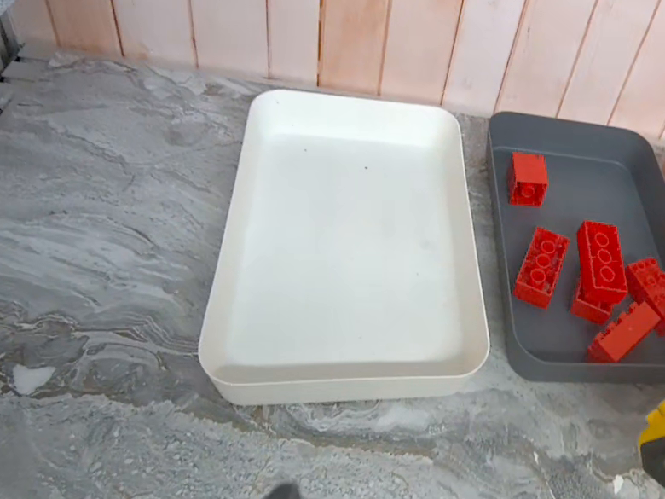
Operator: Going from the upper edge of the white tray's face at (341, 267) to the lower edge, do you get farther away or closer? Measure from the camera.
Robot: closer
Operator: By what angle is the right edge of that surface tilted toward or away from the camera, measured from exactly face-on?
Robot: 3 deg away from the camera
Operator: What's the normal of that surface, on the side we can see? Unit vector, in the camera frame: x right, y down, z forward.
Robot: (0.03, -0.62, -0.79)
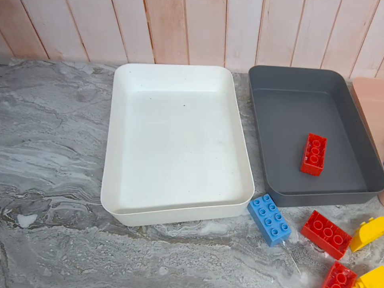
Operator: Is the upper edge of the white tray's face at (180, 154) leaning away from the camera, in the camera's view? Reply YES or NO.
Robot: YES
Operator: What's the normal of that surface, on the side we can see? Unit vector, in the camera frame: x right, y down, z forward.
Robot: (-0.06, -0.68, -0.73)
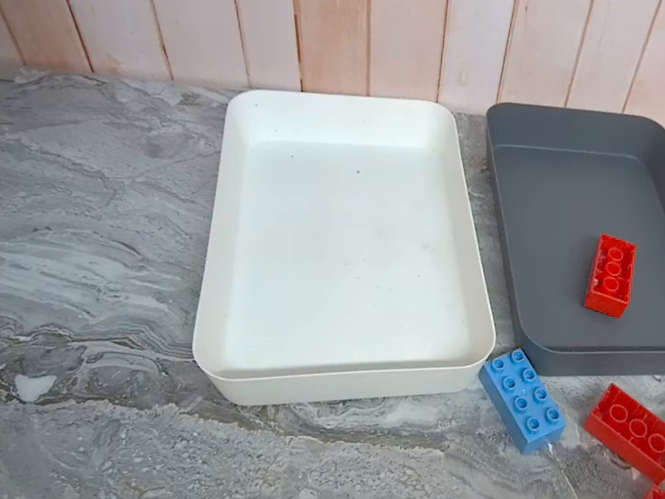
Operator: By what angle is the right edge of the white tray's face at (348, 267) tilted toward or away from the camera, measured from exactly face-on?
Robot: 2 deg toward the camera
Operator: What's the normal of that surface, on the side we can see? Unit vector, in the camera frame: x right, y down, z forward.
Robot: (-0.04, -0.68, -0.74)
